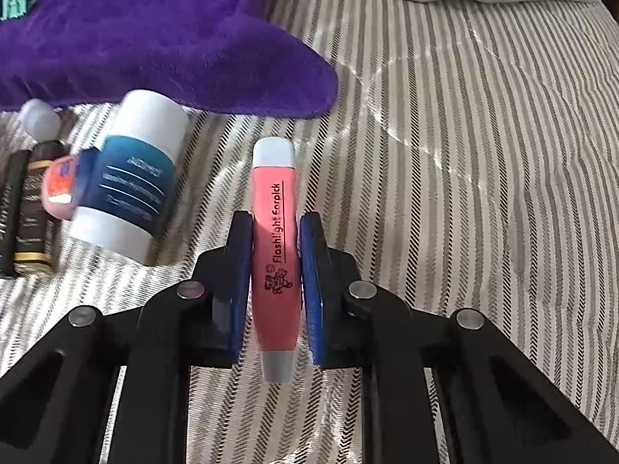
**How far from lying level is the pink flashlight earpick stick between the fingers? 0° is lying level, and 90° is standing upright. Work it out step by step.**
Ends: upper (272, 137); lower (278, 383)
Axis, lower to upper (right, down, forward): (-0.06, -0.97, 0.23)
Up: (0.01, -0.30, -0.95)
Result: 4°

